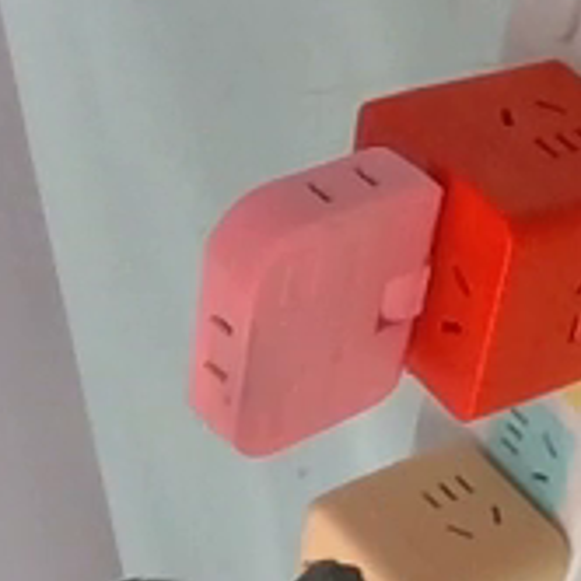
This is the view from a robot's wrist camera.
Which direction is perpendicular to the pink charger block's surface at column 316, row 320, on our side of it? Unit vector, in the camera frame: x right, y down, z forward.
x=0.58, y=0.49, z=-0.65

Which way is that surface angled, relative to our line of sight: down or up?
Down

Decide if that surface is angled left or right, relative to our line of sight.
Right

